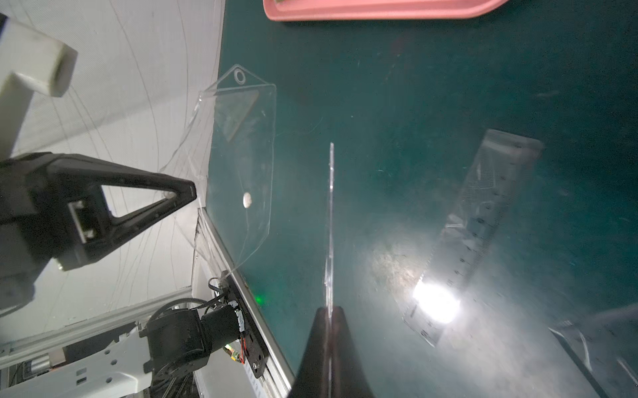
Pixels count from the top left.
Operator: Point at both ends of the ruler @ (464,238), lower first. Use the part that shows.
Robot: (418,334) and (514,134)
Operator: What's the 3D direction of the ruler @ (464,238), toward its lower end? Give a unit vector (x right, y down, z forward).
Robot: x=-0.24, y=0.91, z=0.33
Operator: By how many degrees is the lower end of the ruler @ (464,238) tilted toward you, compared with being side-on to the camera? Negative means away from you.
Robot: -18
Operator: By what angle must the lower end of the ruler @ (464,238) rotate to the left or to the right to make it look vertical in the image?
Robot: Turn it 26 degrees to the right.
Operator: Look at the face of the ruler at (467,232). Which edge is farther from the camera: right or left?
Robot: The left edge.
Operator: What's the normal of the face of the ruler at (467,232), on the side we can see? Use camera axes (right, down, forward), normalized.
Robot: x=-0.72, y=0.06, z=-0.69
